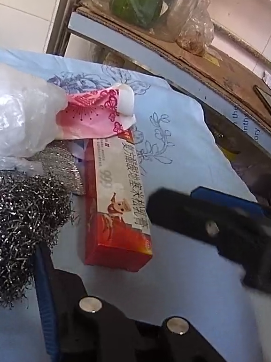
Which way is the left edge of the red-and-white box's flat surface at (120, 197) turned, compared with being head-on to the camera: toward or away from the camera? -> Toward.
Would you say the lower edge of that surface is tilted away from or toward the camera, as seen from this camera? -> Toward.
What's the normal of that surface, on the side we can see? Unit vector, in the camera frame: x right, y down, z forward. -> (0.47, -0.63, -0.62)
